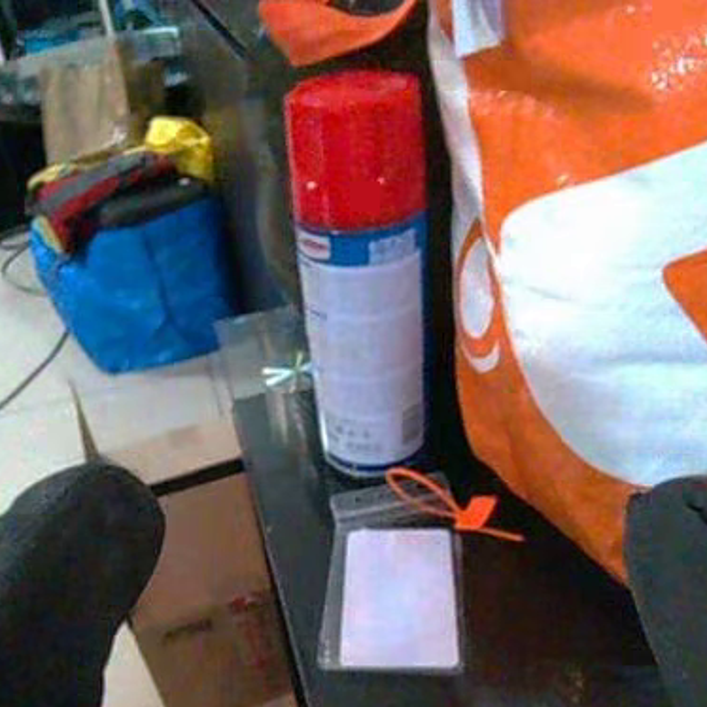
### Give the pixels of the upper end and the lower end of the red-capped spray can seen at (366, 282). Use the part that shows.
(353, 70) and (377, 475)

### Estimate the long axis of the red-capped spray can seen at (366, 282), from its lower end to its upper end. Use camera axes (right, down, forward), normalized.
[-0.07, -0.87, -0.49]

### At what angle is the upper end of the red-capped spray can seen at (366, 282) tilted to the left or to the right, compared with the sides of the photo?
left by 3 degrees

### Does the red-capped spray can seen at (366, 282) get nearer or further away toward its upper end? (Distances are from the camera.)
nearer

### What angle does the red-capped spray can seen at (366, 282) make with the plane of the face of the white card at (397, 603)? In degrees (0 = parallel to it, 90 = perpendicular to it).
85 degrees

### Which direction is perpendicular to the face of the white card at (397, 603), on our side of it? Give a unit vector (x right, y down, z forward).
[-0.06, -0.82, -0.57]

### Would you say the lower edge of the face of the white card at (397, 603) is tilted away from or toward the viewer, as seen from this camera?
toward

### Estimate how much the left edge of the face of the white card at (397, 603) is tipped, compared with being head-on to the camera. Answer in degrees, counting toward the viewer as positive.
-1

